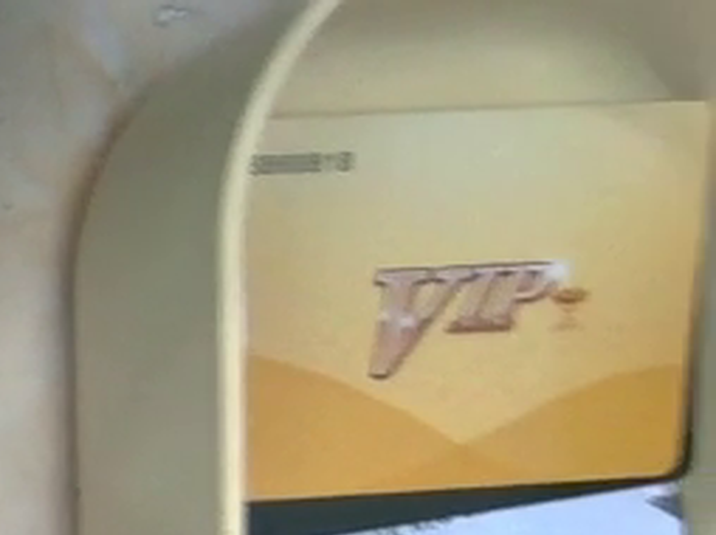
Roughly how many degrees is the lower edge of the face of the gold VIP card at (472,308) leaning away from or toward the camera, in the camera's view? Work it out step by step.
Normal (right, down, forward): [0.61, -0.09, -0.78]
Result: toward the camera by 4 degrees
